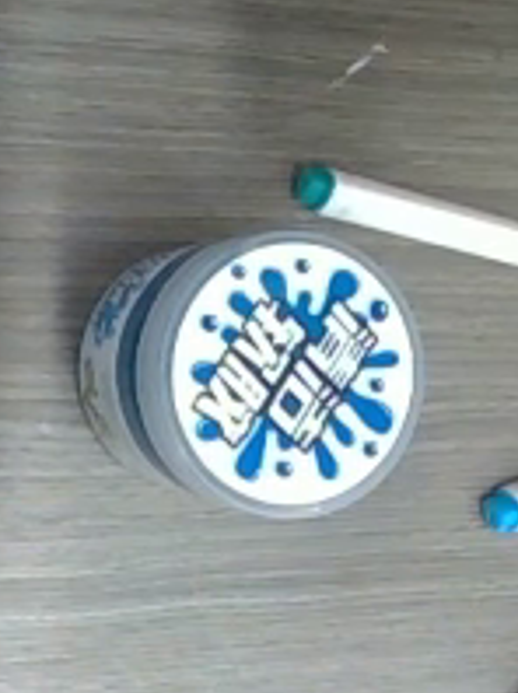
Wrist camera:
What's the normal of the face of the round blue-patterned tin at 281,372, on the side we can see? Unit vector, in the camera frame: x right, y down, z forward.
x=0.37, y=0.01, z=-0.93
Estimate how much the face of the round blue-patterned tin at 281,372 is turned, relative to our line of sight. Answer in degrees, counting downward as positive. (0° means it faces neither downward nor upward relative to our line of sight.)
2
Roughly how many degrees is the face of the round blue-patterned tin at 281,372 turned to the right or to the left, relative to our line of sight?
23 degrees to the right.
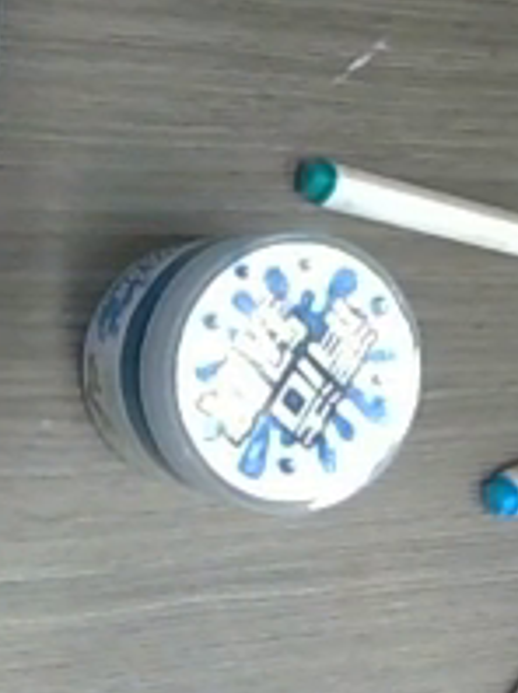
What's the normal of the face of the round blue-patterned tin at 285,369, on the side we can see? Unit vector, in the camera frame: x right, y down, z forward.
x=0.37, y=0.03, z=-0.93
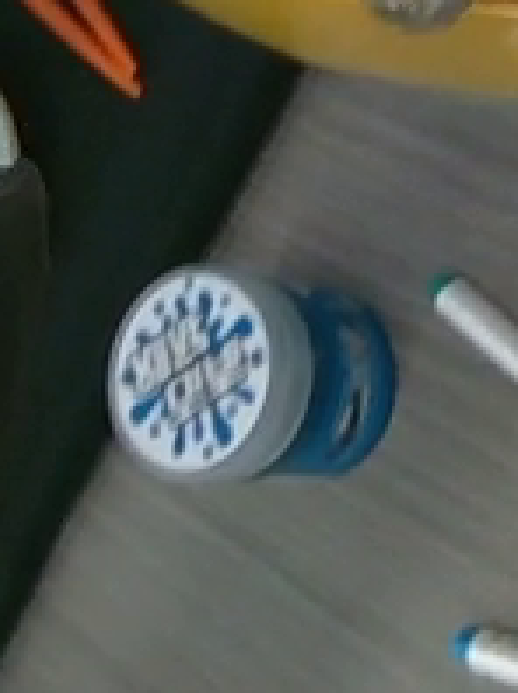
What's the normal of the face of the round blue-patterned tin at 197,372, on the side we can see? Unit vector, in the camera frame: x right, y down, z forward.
x=-0.58, y=-0.09, z=-0.81
